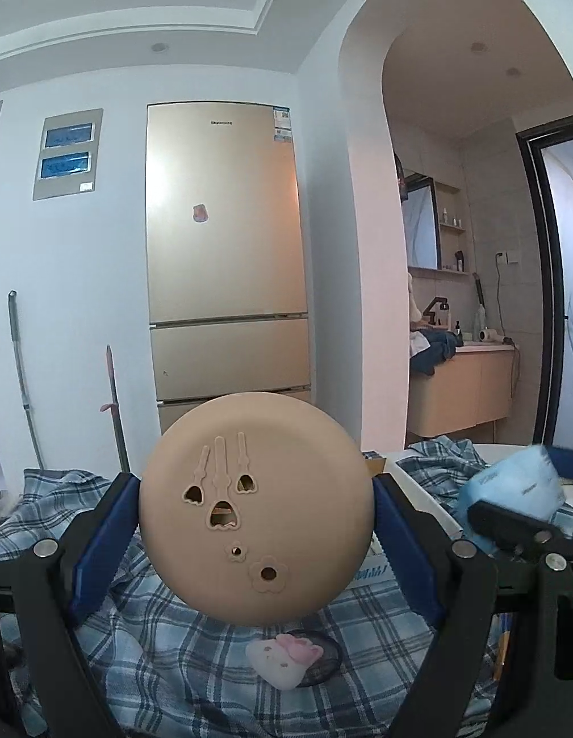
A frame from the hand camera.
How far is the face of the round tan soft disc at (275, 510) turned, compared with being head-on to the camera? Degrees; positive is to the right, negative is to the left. 0
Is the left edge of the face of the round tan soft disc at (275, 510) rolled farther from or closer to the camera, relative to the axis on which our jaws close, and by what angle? farther from the camera by 4°
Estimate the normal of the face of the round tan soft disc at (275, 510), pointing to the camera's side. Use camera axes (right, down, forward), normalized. x=0.03, y=-0.36, z=-0.93
